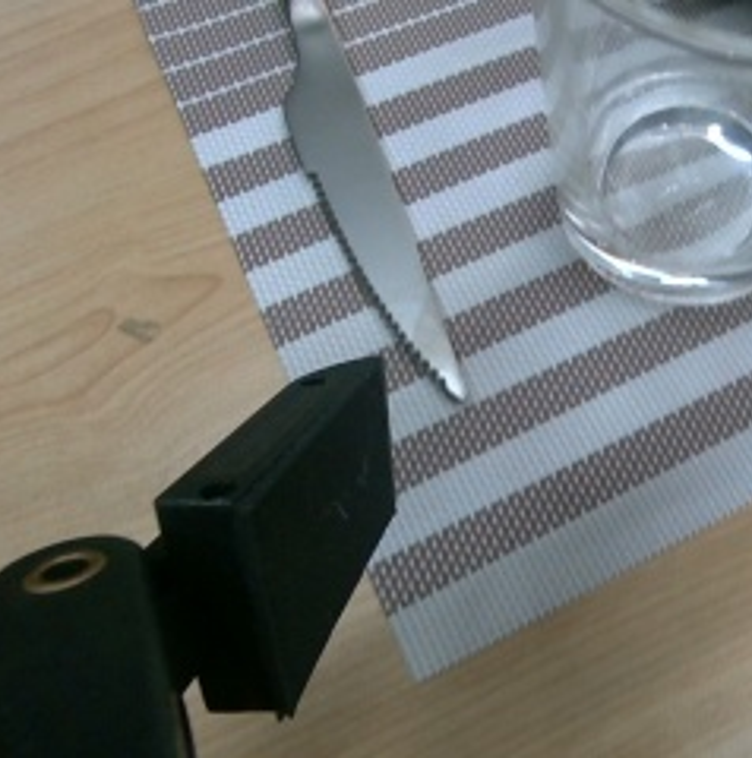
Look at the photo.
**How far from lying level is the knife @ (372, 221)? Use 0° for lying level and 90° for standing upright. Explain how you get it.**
Ends: upper (283, 2); lower (448, 405)
Axis, lower to upper (right, down, forward): x=-0.32, y=-0.86, z=0.39
Up: x=-0.27, y=-0.32, z=-0.91
Result: 0°

